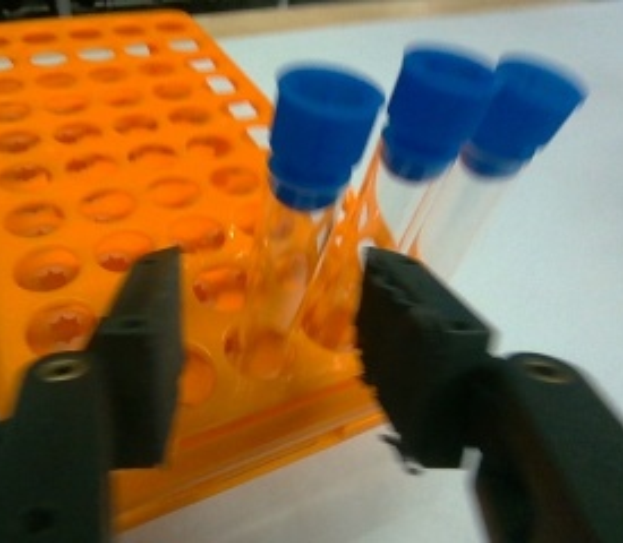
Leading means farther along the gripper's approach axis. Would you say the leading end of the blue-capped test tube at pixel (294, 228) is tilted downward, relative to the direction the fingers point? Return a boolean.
True
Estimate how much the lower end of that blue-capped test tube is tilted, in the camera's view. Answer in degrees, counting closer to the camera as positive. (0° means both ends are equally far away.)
-50
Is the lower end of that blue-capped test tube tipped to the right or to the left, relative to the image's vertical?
Left.
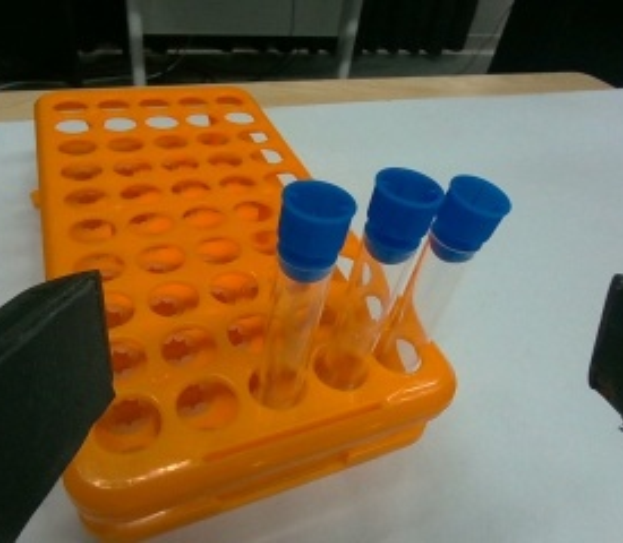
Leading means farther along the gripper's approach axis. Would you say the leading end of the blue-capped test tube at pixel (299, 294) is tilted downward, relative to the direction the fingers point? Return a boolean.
True
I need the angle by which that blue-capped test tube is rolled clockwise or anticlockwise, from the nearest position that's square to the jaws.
Clockwise by 10 degrees.
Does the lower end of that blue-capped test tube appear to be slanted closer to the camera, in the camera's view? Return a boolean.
False
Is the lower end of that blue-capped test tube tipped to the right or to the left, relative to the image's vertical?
Left.
